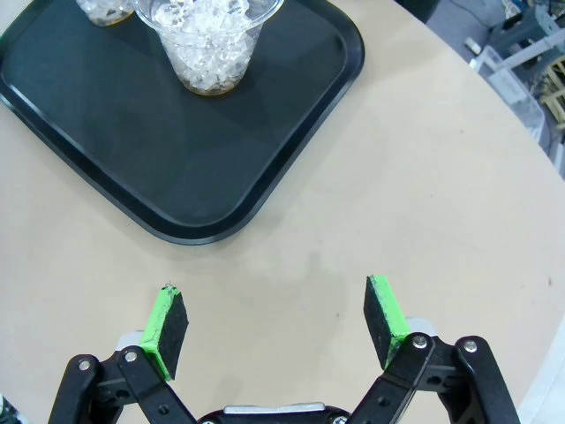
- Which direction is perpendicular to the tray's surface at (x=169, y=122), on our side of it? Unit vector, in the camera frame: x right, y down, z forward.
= [0.17, -0.09, -0.98]
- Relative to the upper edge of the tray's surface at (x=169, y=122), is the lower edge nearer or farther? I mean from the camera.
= nearer
